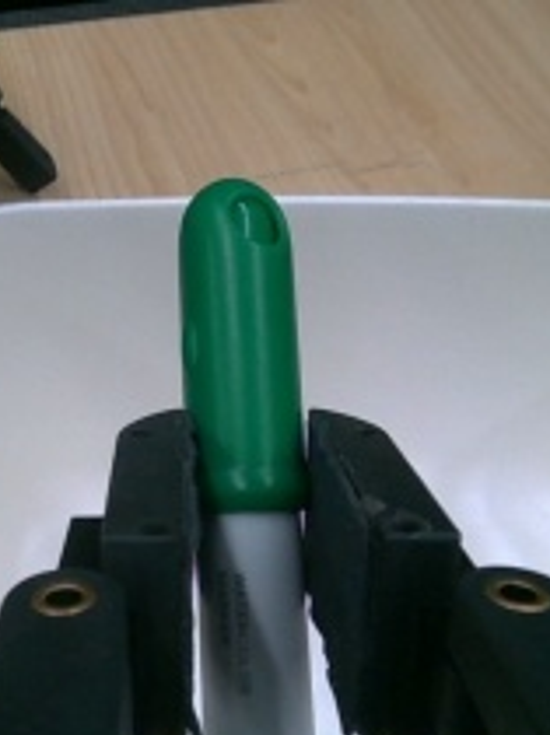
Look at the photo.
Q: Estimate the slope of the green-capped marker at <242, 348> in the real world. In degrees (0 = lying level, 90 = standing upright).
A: 21°
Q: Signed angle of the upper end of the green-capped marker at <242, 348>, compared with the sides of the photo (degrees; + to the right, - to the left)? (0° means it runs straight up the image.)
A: -3
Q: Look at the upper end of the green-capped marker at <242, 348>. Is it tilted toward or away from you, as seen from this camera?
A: Away
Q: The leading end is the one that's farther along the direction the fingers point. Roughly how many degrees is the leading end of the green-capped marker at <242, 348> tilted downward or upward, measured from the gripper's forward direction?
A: Up by 63°
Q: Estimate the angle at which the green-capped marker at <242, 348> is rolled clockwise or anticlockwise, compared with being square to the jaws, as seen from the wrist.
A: Anticlockwise by 3°
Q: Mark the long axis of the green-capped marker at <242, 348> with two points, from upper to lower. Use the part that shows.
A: <232, 179> and <251, 511>
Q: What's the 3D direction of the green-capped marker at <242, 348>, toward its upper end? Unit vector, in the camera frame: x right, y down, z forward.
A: x=-0.06, y=-0.97, z=0.22
